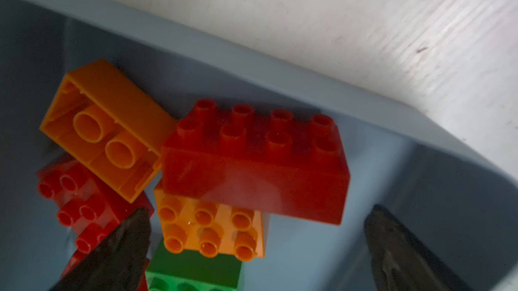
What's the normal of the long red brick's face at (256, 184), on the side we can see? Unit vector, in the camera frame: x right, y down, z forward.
(-0.14, 0.57, -0.81)
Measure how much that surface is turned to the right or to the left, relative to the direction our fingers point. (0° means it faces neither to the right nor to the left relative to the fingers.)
left by 8 degrees
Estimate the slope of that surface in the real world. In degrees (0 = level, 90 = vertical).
2 degrees
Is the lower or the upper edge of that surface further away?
lower
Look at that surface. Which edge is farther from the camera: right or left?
left
